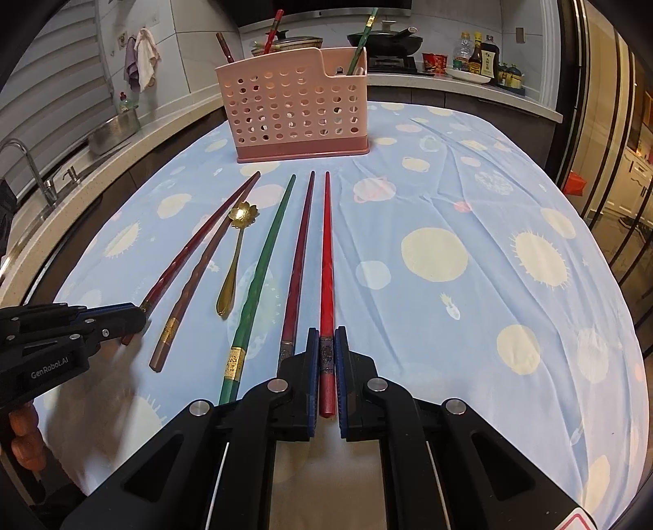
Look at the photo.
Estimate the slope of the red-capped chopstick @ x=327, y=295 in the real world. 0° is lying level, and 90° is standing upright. 5°
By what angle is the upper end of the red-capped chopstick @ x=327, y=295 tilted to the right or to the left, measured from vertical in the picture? 0°
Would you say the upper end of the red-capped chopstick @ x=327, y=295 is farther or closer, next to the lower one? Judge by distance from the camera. farther
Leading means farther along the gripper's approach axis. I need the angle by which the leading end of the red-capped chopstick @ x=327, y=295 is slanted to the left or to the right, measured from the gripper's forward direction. 0°
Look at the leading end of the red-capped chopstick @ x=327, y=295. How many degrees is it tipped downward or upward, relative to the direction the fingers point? 29° upward
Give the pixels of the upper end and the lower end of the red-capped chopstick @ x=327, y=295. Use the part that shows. x=327, y=171 and x=327, y=417
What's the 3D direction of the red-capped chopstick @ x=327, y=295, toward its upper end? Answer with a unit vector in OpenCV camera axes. [0.00, -0.67, 0.74]
